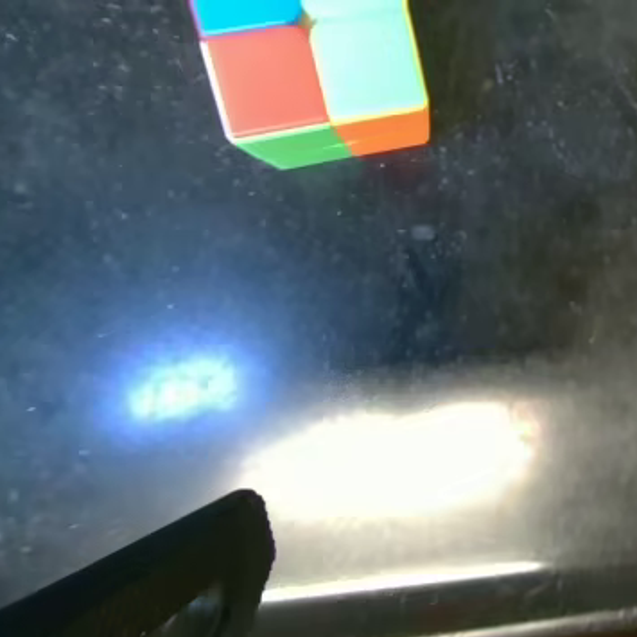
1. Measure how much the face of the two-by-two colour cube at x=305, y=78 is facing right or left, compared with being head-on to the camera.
left by 11 degrees
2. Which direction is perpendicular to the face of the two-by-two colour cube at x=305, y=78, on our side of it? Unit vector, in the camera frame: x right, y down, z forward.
x=-0.19, y=0.09, z=-0.98
